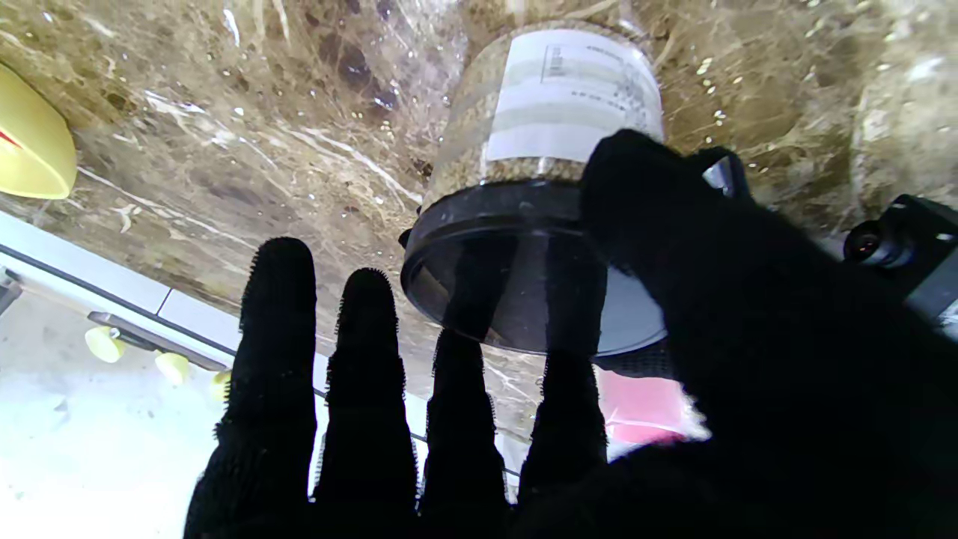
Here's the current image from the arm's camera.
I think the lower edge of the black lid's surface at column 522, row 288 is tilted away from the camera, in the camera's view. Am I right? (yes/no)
yes
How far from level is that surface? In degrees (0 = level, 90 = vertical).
7°
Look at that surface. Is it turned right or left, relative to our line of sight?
left
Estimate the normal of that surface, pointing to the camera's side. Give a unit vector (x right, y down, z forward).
[-0.18, 0.78, -0.59]
